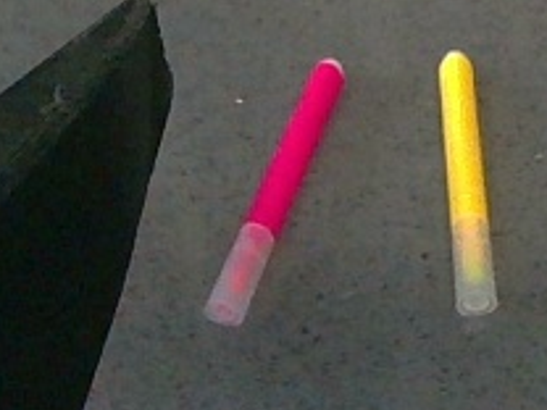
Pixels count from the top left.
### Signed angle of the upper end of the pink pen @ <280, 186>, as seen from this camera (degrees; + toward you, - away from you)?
-35

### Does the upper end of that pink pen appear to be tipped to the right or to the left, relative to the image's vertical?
to the right

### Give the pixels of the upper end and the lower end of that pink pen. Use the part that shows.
<336, 60> and <218, 323>

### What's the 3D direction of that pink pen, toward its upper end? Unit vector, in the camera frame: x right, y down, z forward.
x=0.33, y=-0.76, z=0.55

